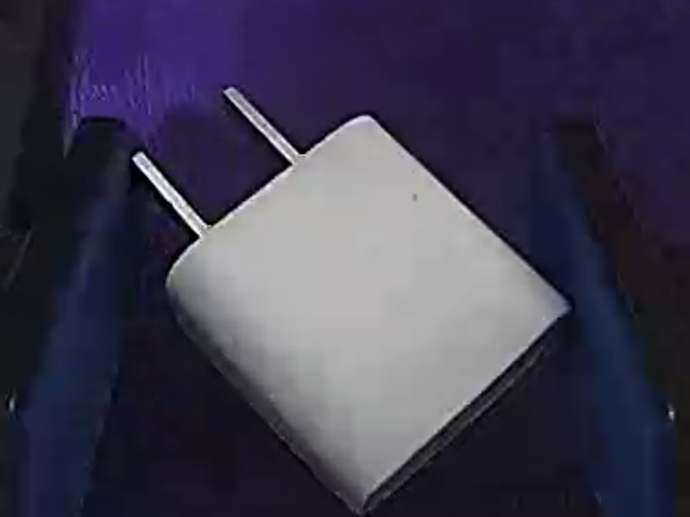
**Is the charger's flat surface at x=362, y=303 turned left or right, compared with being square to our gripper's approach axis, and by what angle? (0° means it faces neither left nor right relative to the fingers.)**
2 degrees right

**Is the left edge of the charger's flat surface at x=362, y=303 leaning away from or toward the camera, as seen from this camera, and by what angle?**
3 degrees toward

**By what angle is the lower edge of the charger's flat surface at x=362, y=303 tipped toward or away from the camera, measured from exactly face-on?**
7 degrees toward

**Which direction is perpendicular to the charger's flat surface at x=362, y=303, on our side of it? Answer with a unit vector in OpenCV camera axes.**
[0.05, -0.17, -0.99]

